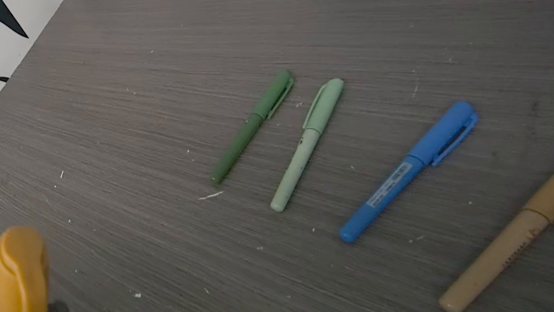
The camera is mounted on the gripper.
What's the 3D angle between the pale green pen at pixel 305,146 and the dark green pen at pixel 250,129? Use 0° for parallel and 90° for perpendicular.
8°

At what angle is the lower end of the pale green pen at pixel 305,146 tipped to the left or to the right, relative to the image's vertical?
24° to the left

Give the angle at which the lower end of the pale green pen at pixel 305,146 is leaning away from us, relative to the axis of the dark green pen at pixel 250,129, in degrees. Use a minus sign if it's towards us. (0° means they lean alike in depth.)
-3

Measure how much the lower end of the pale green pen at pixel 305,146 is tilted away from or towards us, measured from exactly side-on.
29° towards us

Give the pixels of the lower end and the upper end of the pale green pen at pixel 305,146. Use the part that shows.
276,211 and 336,77

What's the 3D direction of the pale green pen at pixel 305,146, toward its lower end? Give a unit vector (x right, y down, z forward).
x=-0.36, y=0.82, z=-0.44

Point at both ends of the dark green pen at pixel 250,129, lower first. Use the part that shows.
213,181 and 290,72

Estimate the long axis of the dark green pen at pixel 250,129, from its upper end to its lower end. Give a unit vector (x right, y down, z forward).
x=-0.49, y=0.78, z=-0.39

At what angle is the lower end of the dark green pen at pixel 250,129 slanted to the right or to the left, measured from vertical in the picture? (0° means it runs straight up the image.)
35° to the left

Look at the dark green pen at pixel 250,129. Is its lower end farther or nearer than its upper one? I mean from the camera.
nearer

